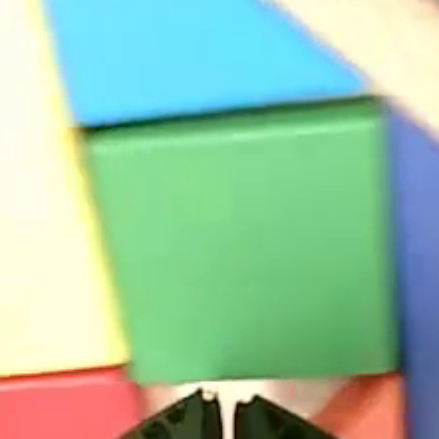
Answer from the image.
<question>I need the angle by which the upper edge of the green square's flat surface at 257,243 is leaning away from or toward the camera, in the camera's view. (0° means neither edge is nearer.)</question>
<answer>25° toward the camera</answer>
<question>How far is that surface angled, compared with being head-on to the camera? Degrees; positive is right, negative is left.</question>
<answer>-5</answer>
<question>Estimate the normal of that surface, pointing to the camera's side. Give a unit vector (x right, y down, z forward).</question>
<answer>(-0.12, 0.40, -0.91)</answer>
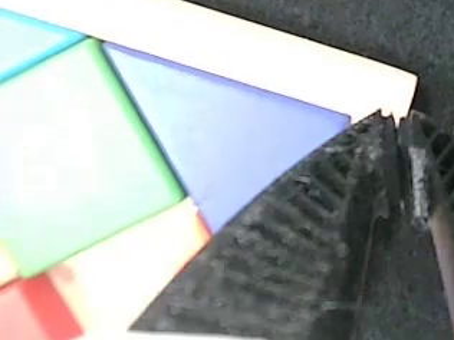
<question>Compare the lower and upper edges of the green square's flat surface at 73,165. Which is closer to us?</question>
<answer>the upper edge</answer>
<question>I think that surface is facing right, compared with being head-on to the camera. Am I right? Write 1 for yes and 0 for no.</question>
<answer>0</answer>
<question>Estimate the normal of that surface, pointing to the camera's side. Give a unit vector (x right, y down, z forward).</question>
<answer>(-0.27, 0.23, -0.93)</answer>
